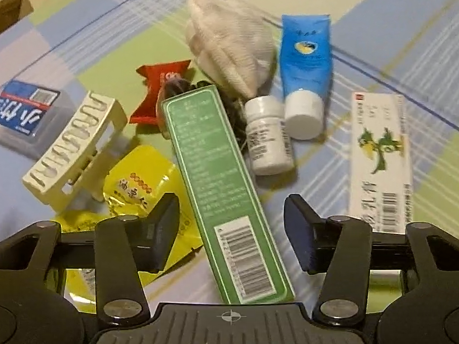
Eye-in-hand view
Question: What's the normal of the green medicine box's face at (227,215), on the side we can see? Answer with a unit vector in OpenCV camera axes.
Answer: x=-0.15, y=-0.30, z=-0.94

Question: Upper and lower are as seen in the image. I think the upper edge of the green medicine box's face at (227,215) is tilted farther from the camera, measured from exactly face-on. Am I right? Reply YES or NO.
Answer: YES

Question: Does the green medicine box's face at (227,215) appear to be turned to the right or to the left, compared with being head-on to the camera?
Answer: Left.

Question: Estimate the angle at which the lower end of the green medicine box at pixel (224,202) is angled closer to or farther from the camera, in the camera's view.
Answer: Closer by 17 deg.

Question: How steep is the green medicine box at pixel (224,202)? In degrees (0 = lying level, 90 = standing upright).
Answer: 11 deg.

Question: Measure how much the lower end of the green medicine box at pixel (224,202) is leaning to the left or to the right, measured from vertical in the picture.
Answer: Right by 18 deg.

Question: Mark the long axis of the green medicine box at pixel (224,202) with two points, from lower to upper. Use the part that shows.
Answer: (261,311) and (189,92)

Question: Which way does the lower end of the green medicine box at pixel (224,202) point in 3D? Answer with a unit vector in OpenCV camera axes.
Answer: x=0.30, y=0.89, z=-0.33

